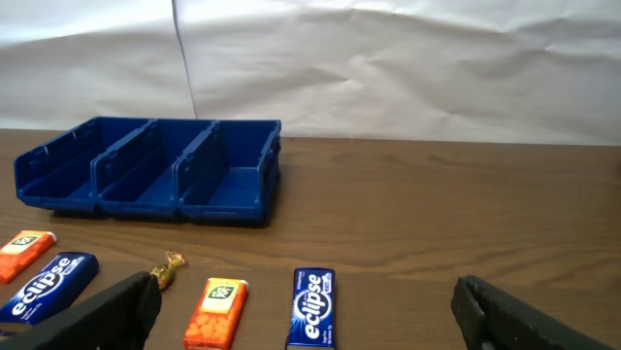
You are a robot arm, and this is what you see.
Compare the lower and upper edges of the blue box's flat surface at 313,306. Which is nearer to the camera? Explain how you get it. Normal (right, down, forward): [0.01, -0.86, -0.50]
Result: the lower edge
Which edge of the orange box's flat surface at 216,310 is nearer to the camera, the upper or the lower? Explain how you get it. Normal (right, down, forward): [0.01, -0.86, -0.50]
Result: the lower edge
